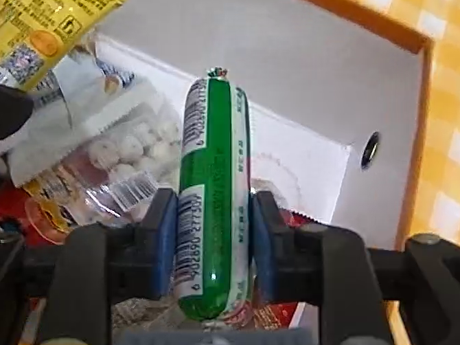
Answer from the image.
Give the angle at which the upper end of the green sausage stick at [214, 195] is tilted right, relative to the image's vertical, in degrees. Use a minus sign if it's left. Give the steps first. Ends: upper [222, 69]; lower [207, 321]
Result: 4
